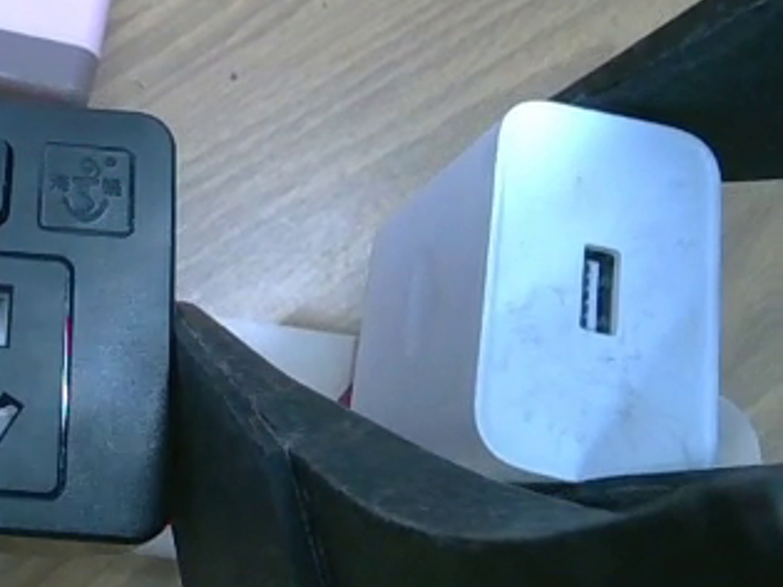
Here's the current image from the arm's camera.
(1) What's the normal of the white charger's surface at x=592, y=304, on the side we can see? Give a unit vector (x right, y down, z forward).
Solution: x=0.40, y=-0.26, z=-0.88
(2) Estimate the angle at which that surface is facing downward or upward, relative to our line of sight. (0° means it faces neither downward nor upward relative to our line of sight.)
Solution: 18° up.
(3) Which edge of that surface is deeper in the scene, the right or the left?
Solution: Right.
